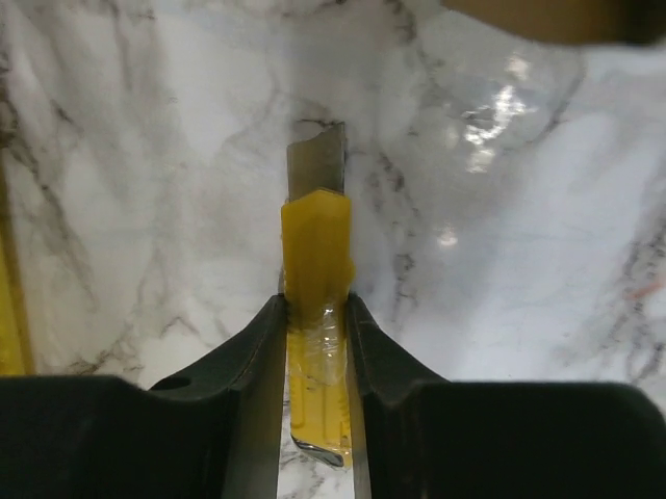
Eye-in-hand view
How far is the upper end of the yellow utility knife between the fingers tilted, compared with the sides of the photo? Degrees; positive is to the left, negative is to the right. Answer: 0
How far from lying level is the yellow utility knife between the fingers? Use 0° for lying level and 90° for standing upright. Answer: 11 degrees.
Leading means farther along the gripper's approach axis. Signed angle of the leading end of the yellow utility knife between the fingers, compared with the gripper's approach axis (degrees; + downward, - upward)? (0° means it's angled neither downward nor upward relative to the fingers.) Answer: -62
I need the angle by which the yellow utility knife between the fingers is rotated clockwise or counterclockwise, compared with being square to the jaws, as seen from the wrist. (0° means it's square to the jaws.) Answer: CW by 1 degree.
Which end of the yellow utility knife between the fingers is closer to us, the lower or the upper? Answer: Upper.
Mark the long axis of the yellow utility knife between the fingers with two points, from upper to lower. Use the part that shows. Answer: (316, 124) and (316, 467)
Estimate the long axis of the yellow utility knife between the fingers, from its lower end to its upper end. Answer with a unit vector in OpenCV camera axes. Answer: (0.02, -0.93, -0.37)
